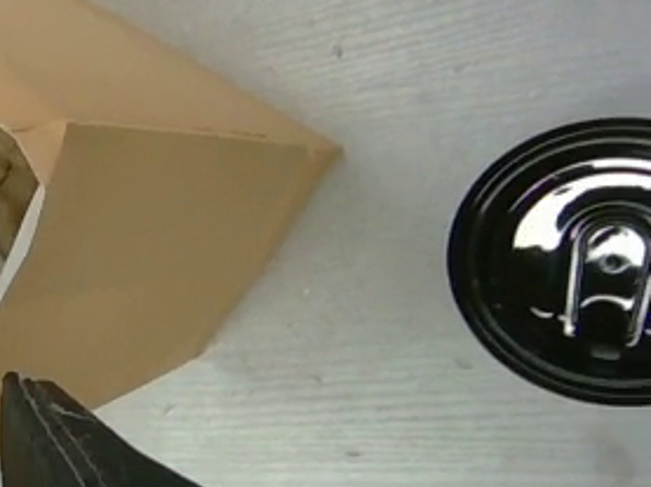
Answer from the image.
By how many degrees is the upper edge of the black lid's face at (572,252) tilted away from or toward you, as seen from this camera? 12° toward
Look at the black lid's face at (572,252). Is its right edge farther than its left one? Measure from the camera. no
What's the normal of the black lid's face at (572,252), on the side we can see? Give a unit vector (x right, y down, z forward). [-0.33, 0.21, -0.92]
